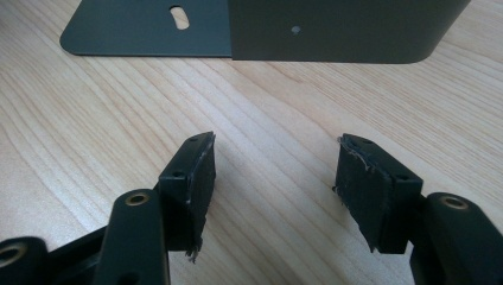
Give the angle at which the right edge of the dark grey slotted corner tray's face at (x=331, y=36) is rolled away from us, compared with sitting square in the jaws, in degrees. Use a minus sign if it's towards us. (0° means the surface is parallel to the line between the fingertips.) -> -1
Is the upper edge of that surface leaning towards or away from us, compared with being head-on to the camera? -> Towards us.
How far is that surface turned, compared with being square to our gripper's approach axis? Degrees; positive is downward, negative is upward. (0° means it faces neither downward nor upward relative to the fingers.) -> 41
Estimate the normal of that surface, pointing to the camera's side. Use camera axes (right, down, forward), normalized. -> x=-0.01, y=0.86, z=-0.51
